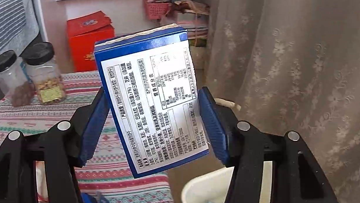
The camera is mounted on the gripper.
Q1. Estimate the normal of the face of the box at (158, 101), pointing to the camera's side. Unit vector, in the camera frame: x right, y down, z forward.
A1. [0.37, 0.28, -0.89]

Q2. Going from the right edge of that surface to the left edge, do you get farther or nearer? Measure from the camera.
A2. Nearer.

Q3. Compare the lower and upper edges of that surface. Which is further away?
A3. The lower edge.

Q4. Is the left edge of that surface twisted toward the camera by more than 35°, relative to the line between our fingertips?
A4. No.

